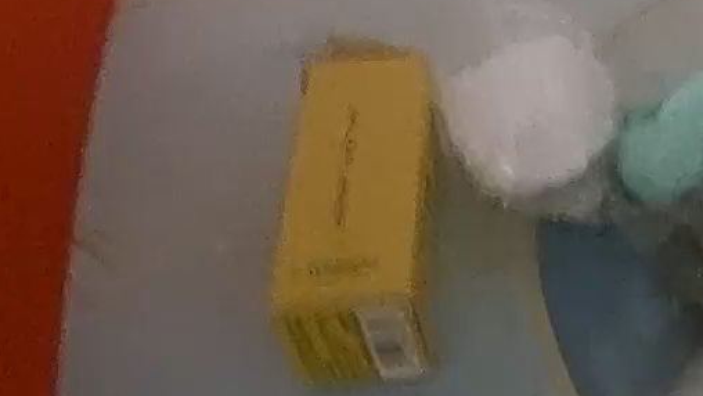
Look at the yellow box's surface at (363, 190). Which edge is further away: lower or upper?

The upper edge

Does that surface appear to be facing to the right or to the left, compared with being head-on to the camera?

To the left

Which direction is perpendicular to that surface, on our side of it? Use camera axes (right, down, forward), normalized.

(-0.16, -0.64, -0.75)

